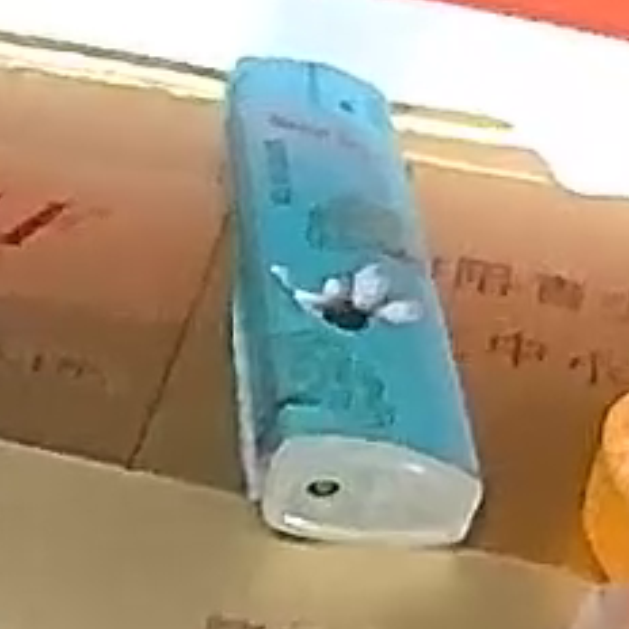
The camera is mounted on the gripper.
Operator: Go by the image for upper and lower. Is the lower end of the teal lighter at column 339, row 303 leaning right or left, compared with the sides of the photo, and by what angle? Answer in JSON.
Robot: {"direction": "right", "degrees": 8}
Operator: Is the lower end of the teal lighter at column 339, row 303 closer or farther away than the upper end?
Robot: closer
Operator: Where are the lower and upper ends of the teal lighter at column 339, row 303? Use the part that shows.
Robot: column 371, row 557 and column 300, row 50
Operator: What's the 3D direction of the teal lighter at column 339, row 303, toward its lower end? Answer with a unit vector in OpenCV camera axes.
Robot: (0.07, 0.60, -0.80)
